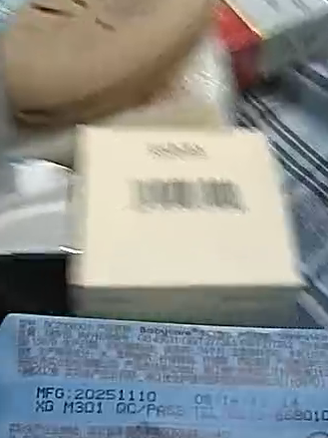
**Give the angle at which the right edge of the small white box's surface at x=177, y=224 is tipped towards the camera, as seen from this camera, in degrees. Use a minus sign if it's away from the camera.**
-7

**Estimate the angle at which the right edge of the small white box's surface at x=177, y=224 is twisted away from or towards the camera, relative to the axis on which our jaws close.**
away from the camera by 4°

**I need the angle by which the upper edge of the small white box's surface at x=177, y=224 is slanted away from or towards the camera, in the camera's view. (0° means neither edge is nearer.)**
away from the camera by 36°

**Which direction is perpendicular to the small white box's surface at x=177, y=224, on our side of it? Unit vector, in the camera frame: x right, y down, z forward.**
x=0.08, y=-0.60, z=-0.80

